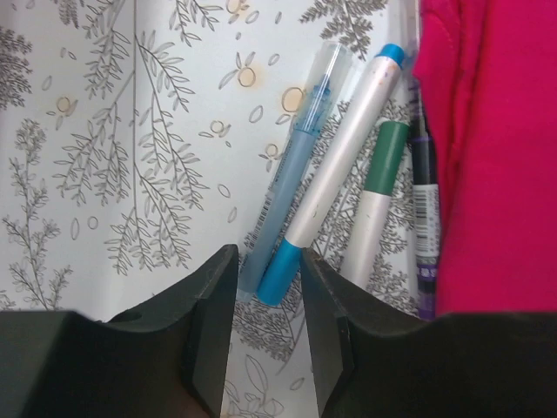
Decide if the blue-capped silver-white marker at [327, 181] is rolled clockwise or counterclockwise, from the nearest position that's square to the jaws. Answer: Clockwise
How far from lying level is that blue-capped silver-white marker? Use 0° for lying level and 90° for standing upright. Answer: 3°
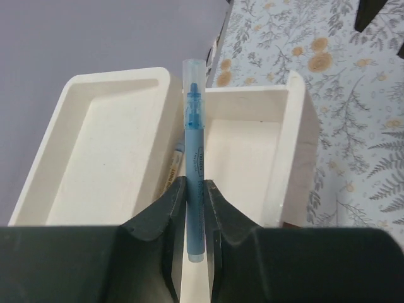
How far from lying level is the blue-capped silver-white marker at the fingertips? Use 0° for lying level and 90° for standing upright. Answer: 20°
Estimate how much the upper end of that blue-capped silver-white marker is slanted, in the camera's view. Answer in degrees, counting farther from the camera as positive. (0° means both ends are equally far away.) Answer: -4
